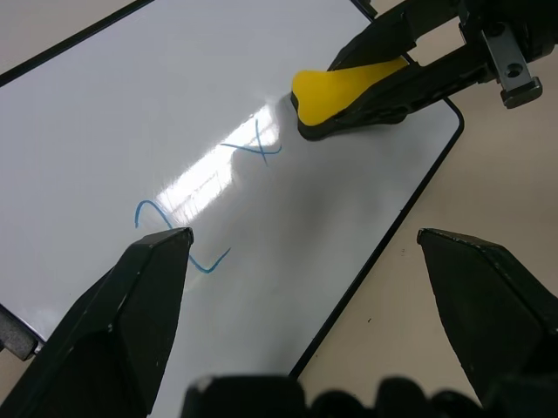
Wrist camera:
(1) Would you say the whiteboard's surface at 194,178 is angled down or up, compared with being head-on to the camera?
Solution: up
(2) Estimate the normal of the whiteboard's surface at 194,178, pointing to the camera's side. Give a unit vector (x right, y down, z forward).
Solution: (0.34, -0.24, -0.91)
